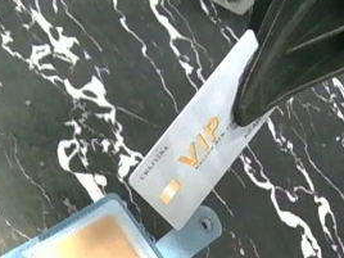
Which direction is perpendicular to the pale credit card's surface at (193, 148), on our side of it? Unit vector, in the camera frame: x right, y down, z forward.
[0.64, 0.30, -0.71]
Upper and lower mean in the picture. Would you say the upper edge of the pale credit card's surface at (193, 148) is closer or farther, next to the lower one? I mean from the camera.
closer
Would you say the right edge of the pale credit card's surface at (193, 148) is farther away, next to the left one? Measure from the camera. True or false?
true
